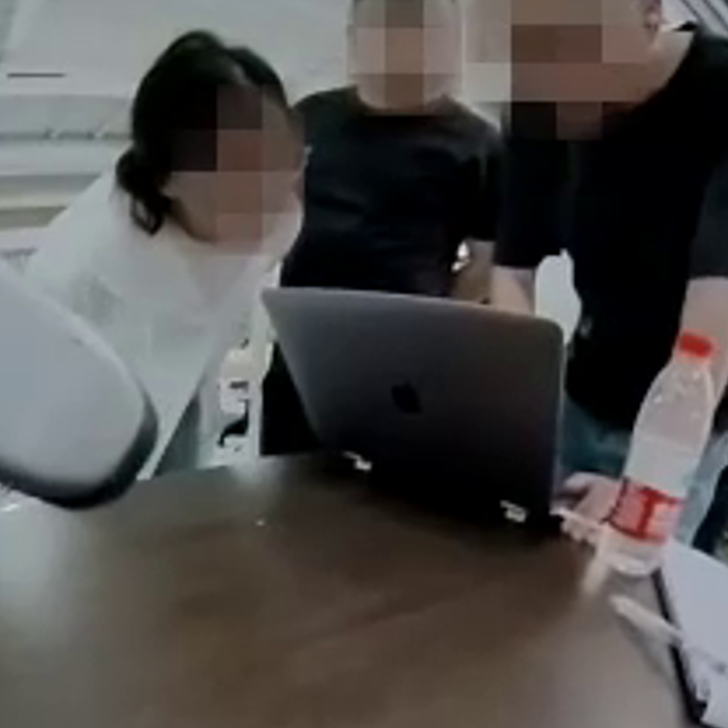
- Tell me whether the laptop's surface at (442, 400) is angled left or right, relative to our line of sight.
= Left.
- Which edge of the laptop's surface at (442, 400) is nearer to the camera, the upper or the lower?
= Upper.
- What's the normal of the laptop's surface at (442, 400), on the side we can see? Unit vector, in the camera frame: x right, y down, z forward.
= x=-0.53, y=0.58, z=-0.62
